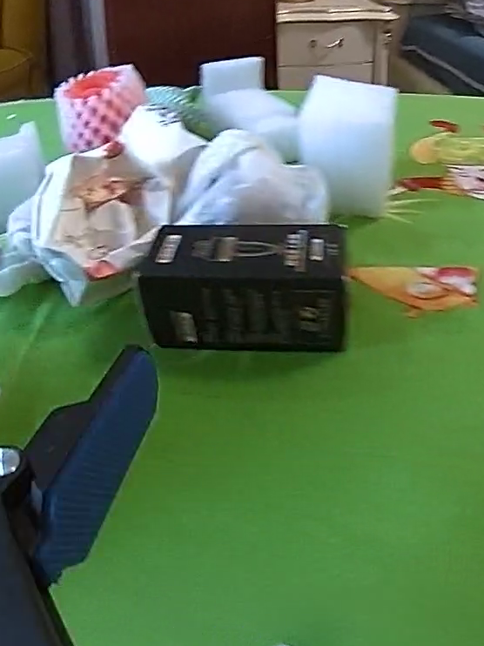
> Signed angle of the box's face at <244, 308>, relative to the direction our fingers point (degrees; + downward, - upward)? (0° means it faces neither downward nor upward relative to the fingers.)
13
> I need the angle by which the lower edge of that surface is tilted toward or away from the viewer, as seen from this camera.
39 deg away.
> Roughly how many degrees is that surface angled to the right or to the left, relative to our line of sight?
10 deg left.
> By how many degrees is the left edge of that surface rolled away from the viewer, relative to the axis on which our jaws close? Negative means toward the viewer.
-1
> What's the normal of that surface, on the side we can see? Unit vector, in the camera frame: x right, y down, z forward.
(-0.14, 0.64, -0.76)
